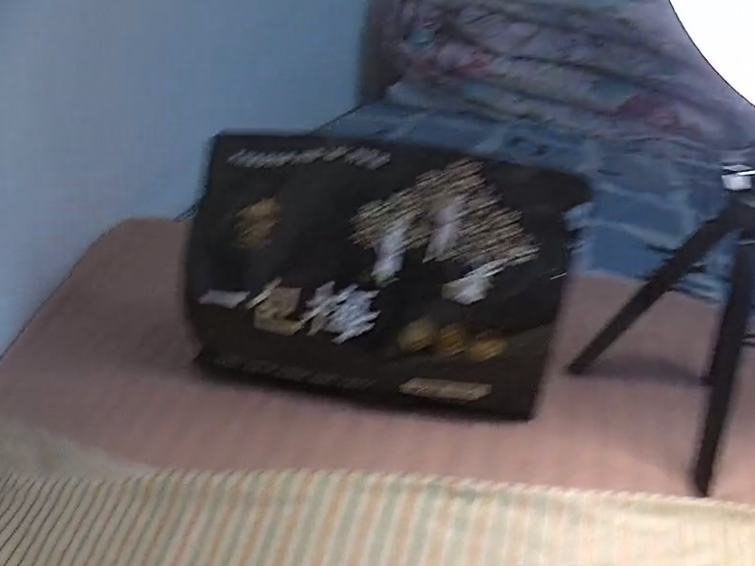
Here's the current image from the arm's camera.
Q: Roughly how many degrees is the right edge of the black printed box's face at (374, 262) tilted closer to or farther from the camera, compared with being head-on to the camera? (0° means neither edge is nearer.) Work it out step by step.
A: Normal (right, down, forward): [-0.22, 0.03, -0.97]
Result: closer by 13°
